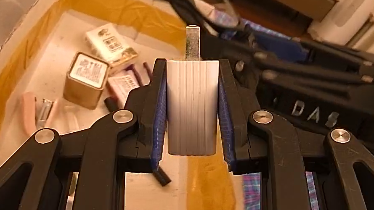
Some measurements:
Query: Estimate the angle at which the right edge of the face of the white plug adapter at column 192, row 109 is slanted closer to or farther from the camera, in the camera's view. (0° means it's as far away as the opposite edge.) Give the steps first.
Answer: Normal (right, down, forward): (-0.03, 0.29, -0.96)
Result: Closer by 1°
